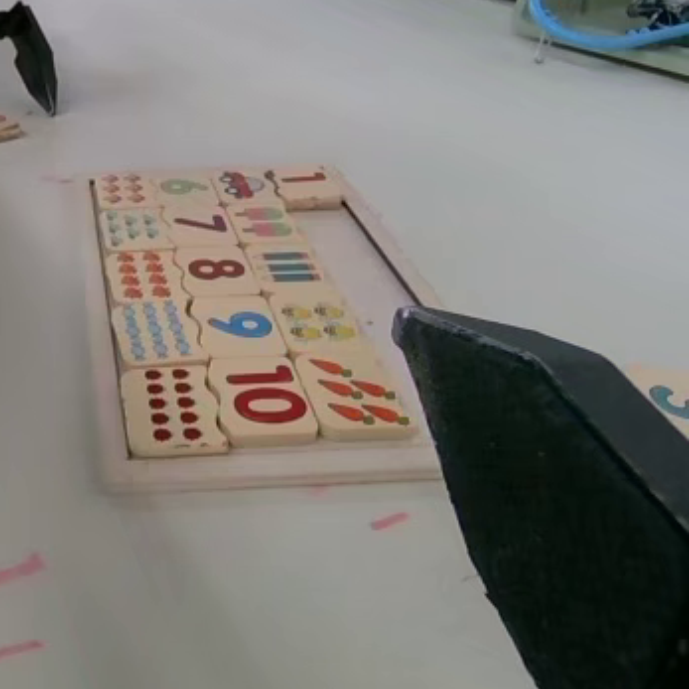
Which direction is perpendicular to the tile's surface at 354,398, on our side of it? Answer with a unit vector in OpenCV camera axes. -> (0.18, -0.80, -0.57)
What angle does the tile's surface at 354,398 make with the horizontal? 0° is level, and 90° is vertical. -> 2°
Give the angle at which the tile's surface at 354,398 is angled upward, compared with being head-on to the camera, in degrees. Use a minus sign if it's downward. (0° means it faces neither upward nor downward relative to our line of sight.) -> 51
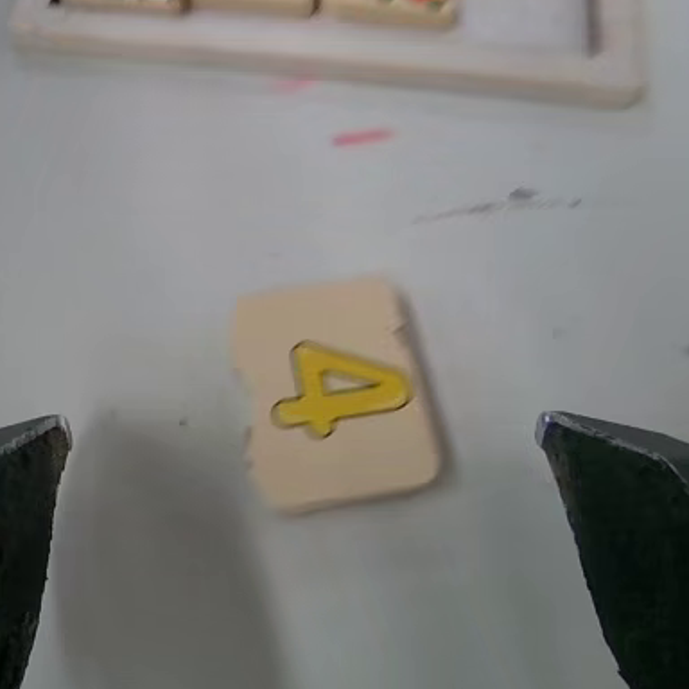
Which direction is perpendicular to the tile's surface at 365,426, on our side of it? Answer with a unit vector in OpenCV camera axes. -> (0.08, -0.47, -0.88)
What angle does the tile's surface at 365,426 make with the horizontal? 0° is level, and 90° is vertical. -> 1°
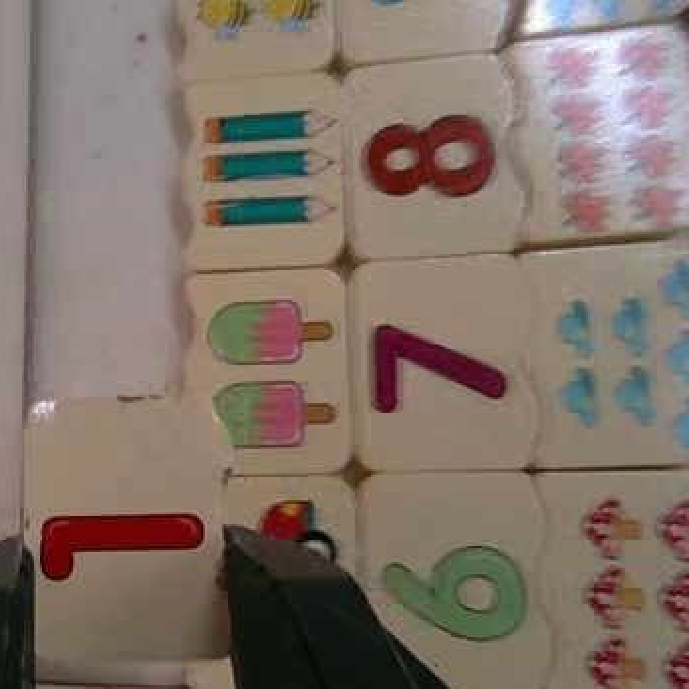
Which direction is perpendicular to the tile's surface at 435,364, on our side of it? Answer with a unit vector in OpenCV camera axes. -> (0.16, -0.28, -0.95)
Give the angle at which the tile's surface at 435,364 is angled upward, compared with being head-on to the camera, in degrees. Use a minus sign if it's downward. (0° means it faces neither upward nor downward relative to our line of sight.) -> 15
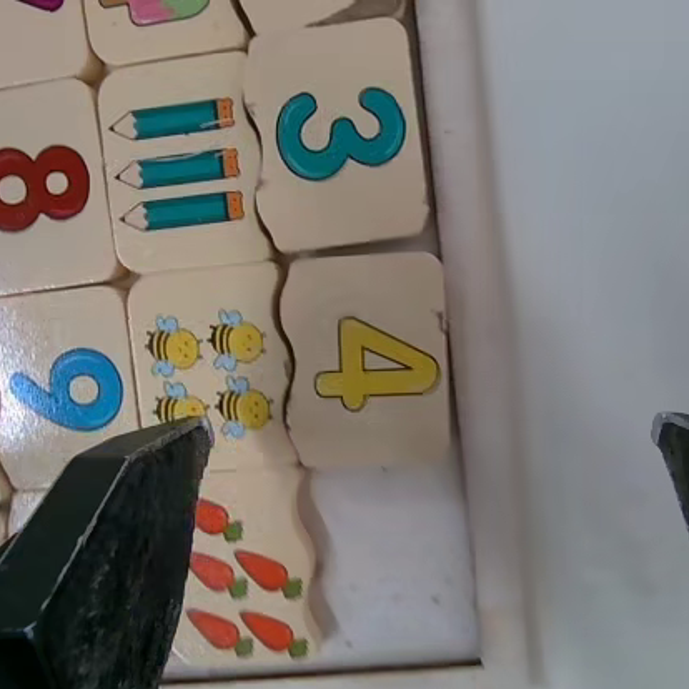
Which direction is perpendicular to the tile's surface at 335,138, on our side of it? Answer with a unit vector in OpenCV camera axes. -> (-0.11, 0.01, -0.99)
